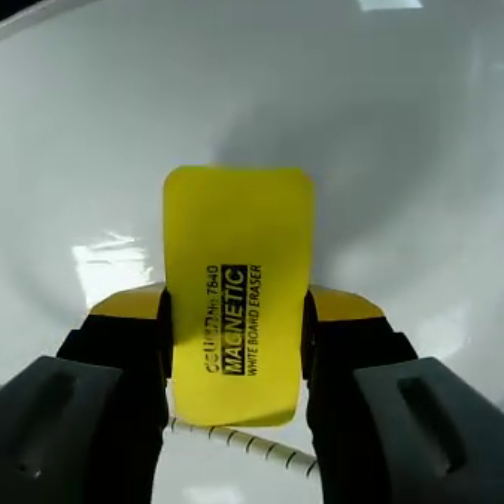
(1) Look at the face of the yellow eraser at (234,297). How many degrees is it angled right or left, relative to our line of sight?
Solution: 0 degrees
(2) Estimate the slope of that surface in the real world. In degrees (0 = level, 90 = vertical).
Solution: 5 degrees
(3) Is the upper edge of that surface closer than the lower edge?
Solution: Yes
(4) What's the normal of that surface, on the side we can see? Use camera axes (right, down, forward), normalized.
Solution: [0.05, 0.19, -0.98]
